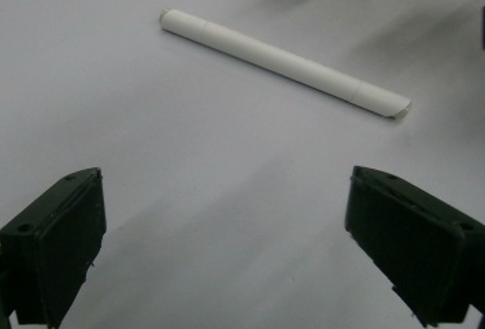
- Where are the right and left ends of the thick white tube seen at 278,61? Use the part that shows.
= 406,112 and 161,14
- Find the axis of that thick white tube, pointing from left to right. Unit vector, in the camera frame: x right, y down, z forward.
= (0.90, 0.43, -0.02)
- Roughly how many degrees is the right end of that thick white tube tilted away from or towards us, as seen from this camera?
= 4° towards us
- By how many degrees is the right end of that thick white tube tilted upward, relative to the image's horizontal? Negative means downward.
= -22
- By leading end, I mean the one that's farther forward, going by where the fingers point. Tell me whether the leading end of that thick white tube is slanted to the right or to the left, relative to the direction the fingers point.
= To the left
